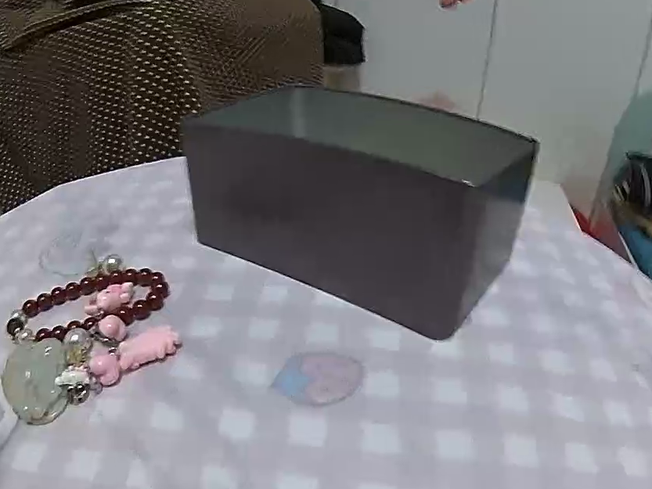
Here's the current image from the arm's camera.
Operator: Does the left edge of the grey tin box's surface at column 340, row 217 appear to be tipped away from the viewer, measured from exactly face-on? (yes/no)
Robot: Yes
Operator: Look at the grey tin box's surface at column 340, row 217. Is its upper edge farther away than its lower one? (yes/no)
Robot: No
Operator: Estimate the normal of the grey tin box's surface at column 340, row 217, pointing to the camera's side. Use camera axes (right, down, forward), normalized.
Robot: (-0.57, 0.39, -0.72)
